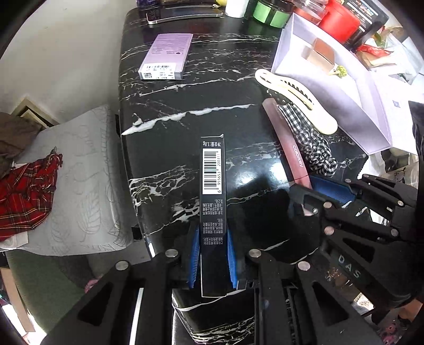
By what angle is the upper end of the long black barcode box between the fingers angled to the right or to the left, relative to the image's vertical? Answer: 0°
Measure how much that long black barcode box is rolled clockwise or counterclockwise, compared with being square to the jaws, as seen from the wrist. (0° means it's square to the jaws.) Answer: 1° counterclockwise
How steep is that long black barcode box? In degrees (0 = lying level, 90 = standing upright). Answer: 2°
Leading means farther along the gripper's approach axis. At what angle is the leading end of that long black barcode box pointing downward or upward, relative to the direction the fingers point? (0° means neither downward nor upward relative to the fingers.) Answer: 64° upward
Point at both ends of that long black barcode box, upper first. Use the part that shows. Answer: (212, 134) and (213, 297)
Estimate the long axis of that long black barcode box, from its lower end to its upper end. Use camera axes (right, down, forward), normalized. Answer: (-0.01, -0.98, 0.22)
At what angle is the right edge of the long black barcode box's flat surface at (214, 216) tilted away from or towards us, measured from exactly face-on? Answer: 4° away from us
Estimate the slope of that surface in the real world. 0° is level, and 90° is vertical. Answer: 5°
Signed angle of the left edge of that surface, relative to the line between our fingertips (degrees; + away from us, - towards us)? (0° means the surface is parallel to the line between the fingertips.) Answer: -2
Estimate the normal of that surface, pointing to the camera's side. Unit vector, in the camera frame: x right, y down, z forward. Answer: (0.05, -0.22, -0.97)
